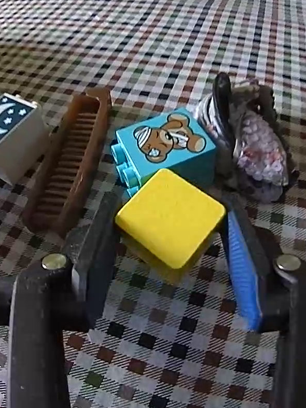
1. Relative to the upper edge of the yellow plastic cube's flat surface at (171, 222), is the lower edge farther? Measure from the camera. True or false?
False.
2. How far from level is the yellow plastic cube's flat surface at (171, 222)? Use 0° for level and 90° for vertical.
6°.
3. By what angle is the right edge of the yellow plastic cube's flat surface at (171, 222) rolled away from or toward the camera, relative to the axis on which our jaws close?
Toward the camera by 1°.
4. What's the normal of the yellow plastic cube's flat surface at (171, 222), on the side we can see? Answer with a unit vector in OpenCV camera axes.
x=-0.05, y=-0.41, z=-0.91
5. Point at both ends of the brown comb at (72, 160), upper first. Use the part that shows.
(100, 85) and (46, 237)
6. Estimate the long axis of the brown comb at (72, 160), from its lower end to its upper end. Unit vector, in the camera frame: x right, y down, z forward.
x=0.12, y=-0.86, z=0.49
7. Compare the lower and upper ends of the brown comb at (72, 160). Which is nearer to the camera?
The lower end.
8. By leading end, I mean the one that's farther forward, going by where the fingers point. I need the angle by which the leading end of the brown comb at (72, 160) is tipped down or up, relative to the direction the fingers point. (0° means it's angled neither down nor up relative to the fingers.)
Up by 30°.
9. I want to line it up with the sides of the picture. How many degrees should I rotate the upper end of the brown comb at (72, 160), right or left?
Turn it left by 19°.
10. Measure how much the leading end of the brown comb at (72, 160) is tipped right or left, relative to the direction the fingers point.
Right by 6°.
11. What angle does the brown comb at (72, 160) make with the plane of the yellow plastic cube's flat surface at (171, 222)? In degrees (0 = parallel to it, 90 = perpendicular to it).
6°.
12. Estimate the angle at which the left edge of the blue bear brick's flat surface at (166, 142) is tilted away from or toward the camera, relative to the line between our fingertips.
Away from the camera by 2°.
